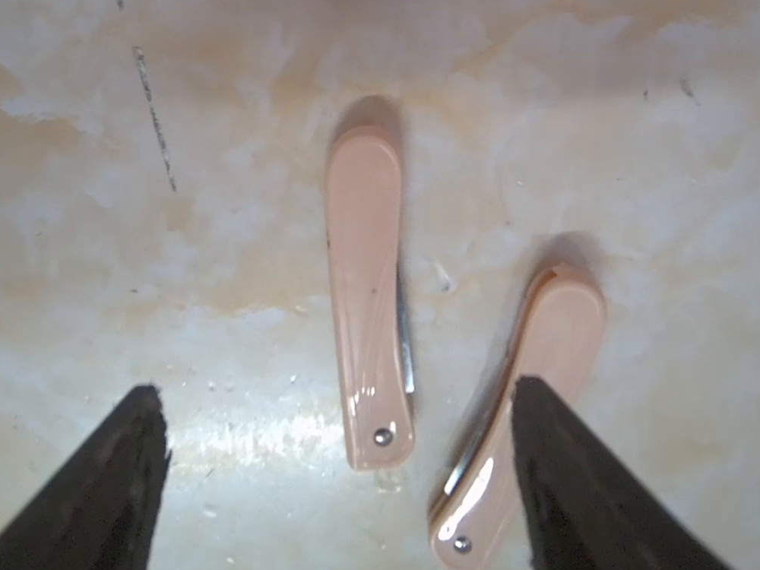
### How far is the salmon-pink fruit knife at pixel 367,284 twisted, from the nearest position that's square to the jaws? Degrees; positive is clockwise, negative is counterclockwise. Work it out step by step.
Ends: upper 355,126; lower 380,469
Axis, lower to upper (right, down, forward): [-0.05, -0.90, -0.43]
Fingers: [-0.07, -0.66, 0.74]
Result: -5

